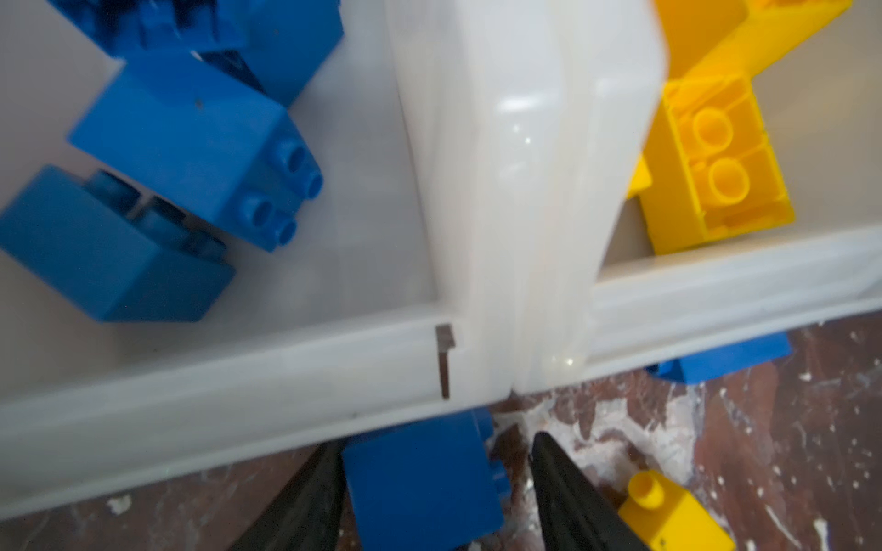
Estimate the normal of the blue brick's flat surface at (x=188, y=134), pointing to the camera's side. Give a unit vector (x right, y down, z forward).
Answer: [0.06, -0.11, -0.99]
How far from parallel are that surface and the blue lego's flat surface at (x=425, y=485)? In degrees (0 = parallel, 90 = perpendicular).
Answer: 2 deg.
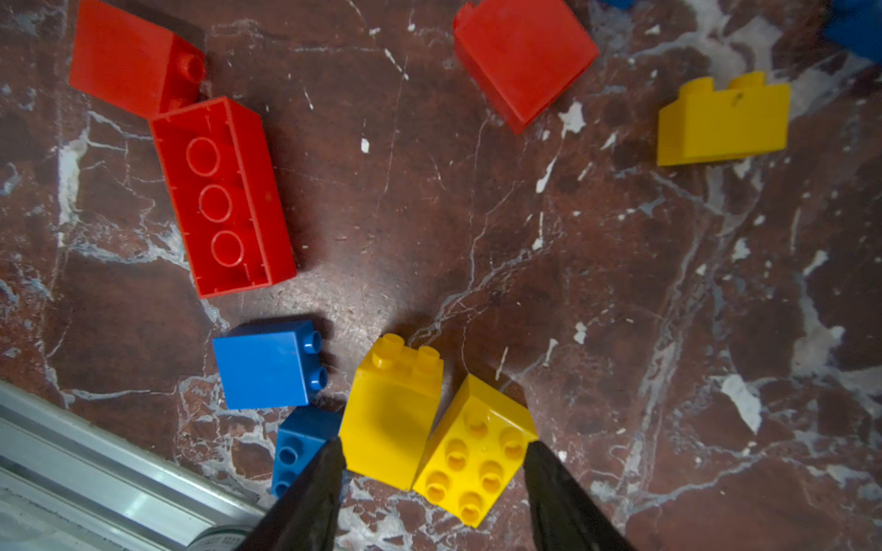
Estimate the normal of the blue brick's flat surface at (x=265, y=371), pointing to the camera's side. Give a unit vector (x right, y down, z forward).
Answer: [-0.05, 0.17, -0.99]
